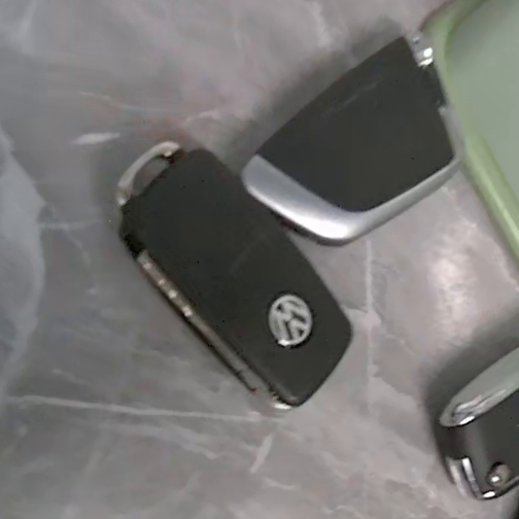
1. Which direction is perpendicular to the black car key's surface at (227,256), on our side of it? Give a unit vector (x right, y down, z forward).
(0.36, -0.30, -0.88)
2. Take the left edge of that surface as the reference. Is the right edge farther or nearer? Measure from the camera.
Farther
